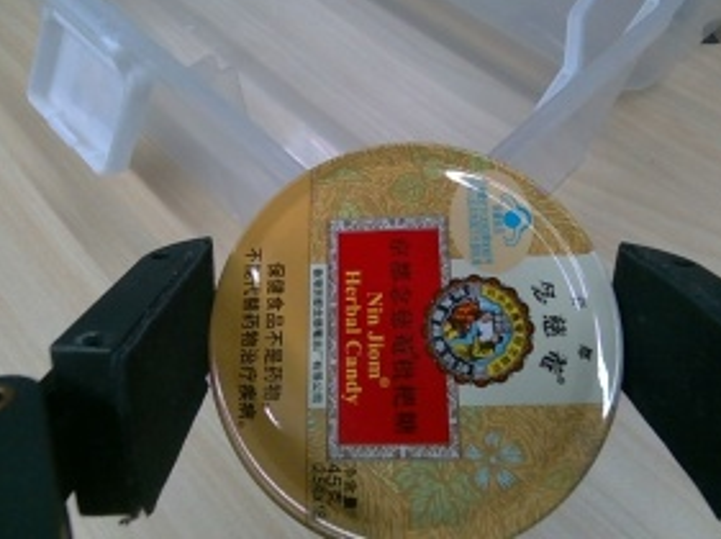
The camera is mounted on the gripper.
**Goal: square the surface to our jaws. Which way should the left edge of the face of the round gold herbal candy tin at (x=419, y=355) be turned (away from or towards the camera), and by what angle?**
turn it towards the camera by 4 degrees

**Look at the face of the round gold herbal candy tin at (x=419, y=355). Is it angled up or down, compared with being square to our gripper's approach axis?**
up

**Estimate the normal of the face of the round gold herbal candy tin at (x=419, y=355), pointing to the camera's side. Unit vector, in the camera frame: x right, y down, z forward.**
(-0.06, -0.23, -0.97)

